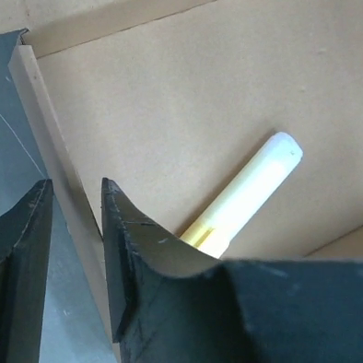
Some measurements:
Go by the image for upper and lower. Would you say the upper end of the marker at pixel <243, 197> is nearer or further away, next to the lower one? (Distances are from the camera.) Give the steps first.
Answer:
Ends: upper <294, 139>; lower <195, 251>
Axis, lower to upper (right, down, forward): x=0.65, y=-0.76, z=0.09
Result: further away
